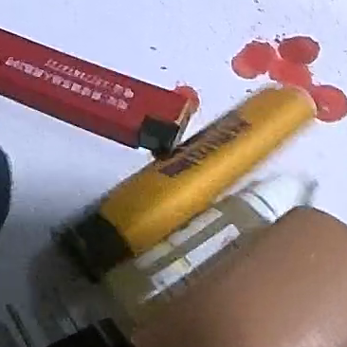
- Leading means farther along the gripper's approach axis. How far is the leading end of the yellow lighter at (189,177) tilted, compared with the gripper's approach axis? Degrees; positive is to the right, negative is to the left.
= 50
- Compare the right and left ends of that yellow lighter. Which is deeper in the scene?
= The right end.
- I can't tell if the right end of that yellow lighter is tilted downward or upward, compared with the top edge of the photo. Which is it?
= Upward.
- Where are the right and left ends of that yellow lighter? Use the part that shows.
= (303,89) and (72,260)
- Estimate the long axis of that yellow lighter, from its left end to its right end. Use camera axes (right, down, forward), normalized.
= (0.76, -0.56, 0.34)
